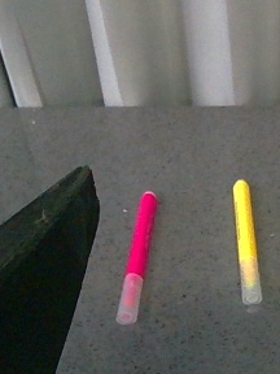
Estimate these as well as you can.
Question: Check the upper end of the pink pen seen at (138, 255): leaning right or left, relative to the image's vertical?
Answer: Right

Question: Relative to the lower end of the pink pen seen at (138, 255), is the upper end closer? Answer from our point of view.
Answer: No

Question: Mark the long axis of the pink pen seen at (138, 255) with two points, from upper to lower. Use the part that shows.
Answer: (151, 191) and (125, 324)

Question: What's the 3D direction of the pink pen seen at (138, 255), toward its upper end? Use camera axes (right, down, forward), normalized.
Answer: x=0.14, y=-0.71, z=0.69

